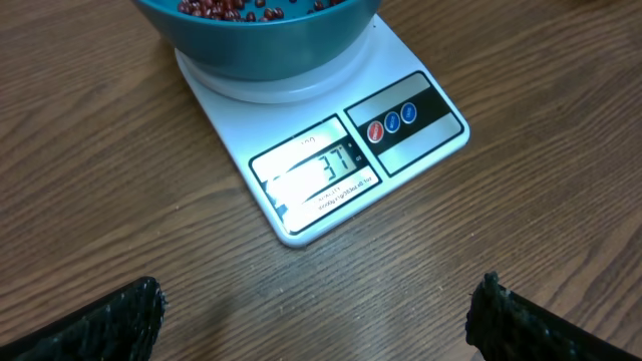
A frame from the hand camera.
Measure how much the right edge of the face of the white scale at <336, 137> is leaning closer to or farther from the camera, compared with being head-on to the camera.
8 degrees farther from the camera
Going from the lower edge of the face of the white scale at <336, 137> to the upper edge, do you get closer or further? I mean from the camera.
Further
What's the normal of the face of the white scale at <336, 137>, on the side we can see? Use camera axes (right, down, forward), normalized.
[0.08, -0.28, -0.96]
